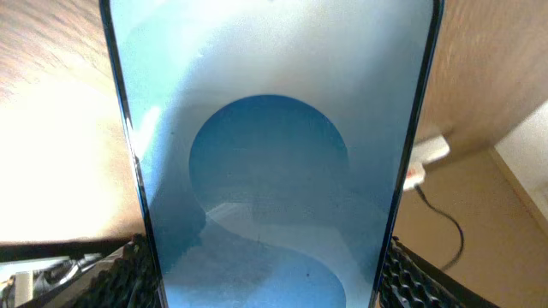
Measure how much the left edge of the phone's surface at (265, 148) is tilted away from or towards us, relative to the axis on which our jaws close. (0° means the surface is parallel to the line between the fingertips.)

1 deg towards

